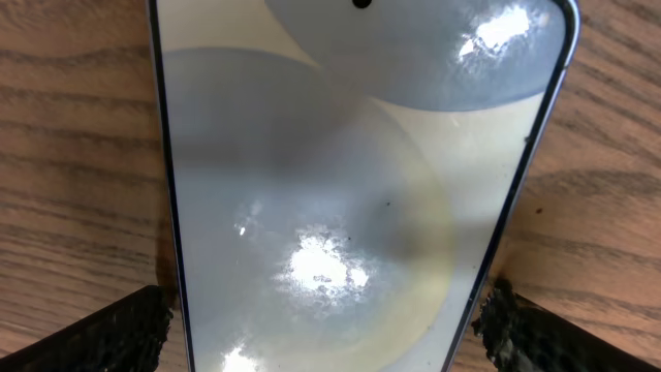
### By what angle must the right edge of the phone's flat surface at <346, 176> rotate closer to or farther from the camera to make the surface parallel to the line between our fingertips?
Turn it farther from the camera by 3°

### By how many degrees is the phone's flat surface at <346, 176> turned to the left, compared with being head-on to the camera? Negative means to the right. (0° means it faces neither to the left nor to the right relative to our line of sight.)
1

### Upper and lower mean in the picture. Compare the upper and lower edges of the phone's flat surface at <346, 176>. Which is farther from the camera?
Lower

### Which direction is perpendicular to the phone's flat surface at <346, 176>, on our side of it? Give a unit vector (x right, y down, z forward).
[-0.05, 0.40, -0.91]

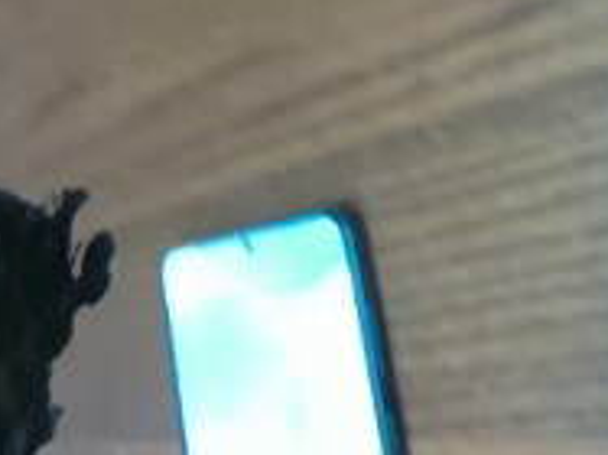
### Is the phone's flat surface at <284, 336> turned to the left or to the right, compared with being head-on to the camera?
Left

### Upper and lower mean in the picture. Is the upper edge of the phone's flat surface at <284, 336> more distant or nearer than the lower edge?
Nearer

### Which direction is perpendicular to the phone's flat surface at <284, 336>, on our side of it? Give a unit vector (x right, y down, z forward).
[-0.62, 0.14, -0.77]

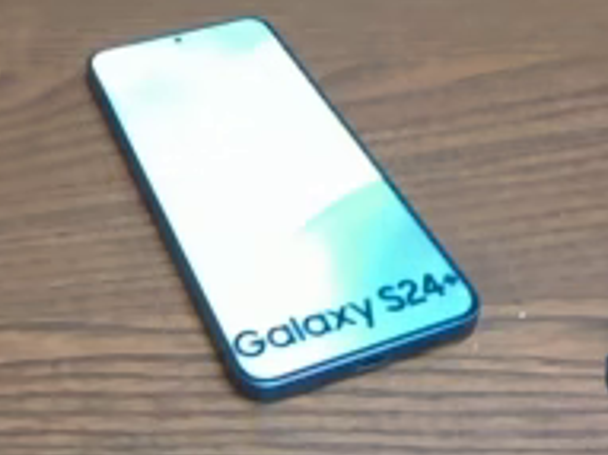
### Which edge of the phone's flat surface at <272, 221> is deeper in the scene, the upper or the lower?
Upper

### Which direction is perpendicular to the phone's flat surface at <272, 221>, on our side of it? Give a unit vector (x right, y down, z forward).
[0.06, -0.69, -0.72]

